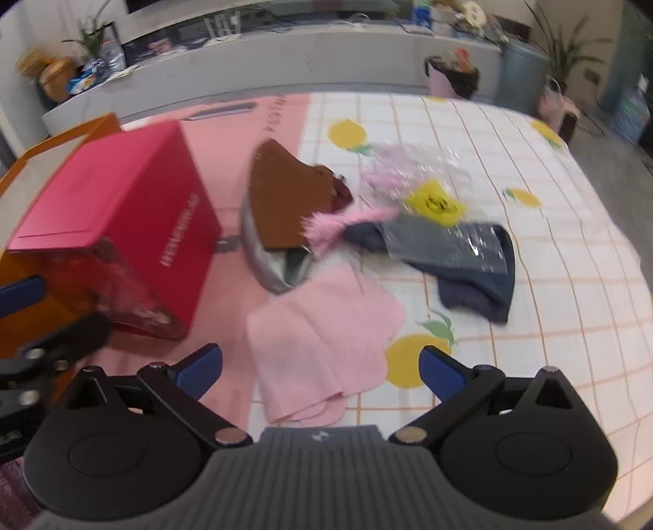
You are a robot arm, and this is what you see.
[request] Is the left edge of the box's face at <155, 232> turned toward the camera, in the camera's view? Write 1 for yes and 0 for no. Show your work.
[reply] Normal (right, down, forward): x=1.00, y=0.04, z=-0.07
Result: 1
